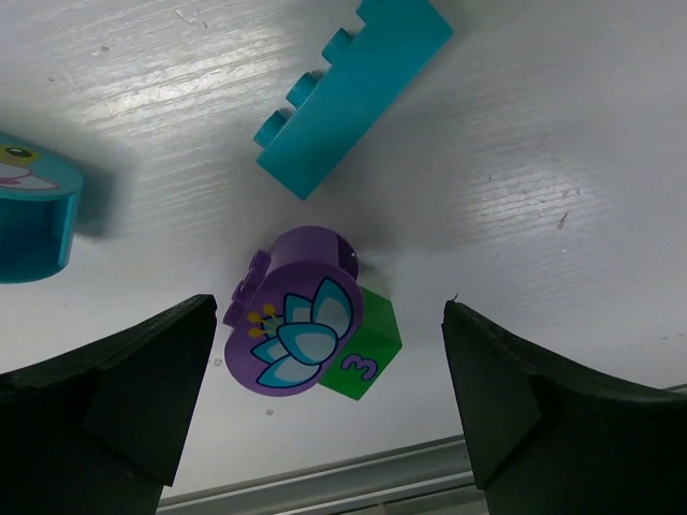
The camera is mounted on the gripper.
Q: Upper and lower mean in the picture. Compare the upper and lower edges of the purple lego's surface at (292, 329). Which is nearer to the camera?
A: the upper edge
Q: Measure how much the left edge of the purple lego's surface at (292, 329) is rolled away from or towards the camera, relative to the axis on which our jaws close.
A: towards the camera by 2 degrees
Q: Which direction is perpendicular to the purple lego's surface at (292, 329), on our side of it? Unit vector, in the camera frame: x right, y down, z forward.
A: [0.03, 0.42, -0.91]
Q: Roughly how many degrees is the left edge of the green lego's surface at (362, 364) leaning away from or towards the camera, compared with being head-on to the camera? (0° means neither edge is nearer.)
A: towards the camera by 6 degrees
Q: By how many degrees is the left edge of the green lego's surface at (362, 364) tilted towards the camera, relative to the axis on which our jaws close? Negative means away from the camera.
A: 3
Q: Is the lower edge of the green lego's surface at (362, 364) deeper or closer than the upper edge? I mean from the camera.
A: deeper
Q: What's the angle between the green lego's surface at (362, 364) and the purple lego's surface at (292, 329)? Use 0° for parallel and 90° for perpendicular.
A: 2 degrees
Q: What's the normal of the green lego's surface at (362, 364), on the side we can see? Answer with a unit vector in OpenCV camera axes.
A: [0.05, 0.40, -0.92]
